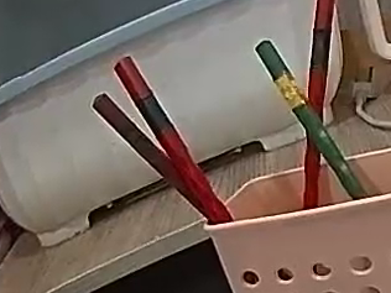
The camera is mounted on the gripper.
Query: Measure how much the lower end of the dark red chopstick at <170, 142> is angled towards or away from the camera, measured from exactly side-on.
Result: Towards by 1 degree.
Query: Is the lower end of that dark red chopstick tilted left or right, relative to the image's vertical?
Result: Right.
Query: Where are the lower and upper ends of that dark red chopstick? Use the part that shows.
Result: <222, 226> and <121, 58>
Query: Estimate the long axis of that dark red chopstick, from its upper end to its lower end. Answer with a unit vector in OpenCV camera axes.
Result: x=0.56, y=0.83, z=0.00
